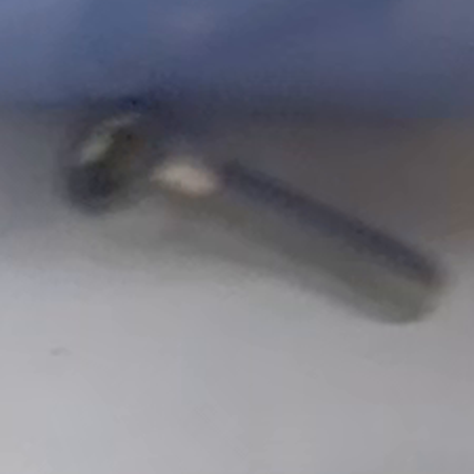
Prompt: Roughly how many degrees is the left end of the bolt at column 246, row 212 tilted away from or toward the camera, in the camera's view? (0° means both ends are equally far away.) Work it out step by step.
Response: Ends: left column 75, row 133; right column 436, row 298
Axis, right to left (right, down, forward): (-0.62, -0.35, -0.70)
Result: 45 degrees toward

